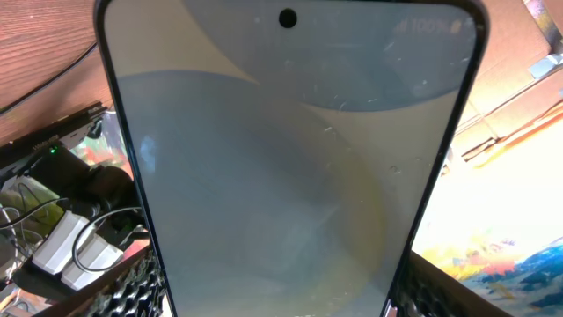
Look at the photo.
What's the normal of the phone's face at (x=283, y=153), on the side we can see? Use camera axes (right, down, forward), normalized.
x=-0.06, y=0.49, z=-0.87

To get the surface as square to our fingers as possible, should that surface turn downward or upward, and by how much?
turn it 4 deg up

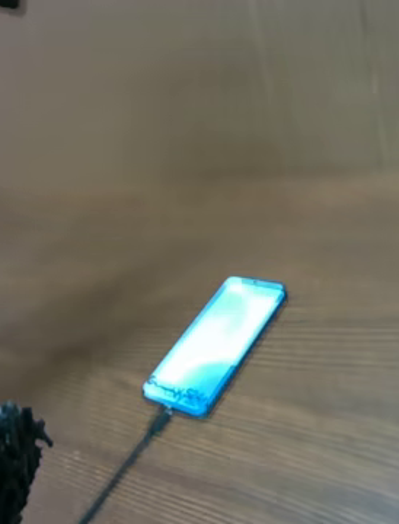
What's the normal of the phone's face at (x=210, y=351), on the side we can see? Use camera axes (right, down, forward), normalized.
x=-0.35, y=-0.76, z=-0.54

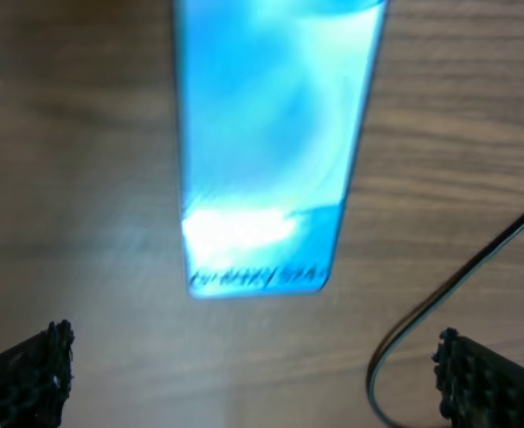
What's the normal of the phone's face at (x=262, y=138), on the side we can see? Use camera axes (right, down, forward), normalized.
x=0.16, y=0.55, z=-0.82

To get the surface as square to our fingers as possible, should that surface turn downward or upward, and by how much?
turn it 8 deg up

